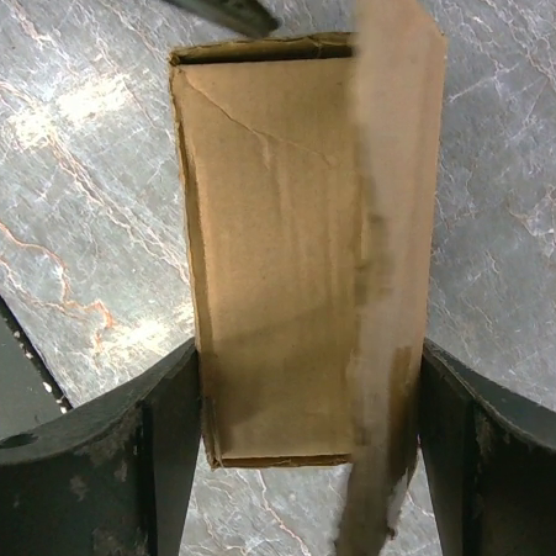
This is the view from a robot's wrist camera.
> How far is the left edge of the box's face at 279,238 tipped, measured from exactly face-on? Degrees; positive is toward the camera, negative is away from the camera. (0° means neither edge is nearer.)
0
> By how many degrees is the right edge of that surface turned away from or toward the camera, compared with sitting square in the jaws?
3 degrees away
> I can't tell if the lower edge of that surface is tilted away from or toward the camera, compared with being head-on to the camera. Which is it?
away
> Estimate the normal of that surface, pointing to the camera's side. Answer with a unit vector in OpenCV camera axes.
[-0.01, 0.26, -0.97]
